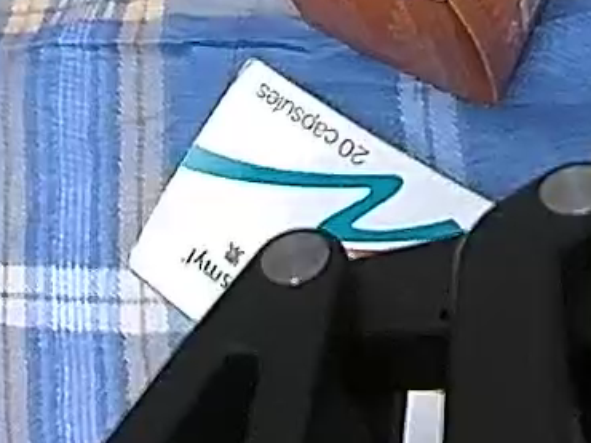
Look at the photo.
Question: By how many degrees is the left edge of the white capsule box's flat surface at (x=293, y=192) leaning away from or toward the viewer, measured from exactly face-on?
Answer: Away from the viewer by 22 deg

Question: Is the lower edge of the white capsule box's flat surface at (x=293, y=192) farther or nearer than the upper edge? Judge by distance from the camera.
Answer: Nearer

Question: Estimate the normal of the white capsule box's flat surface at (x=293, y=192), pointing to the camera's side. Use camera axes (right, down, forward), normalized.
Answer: [-0.35, -0.27, -0.90]

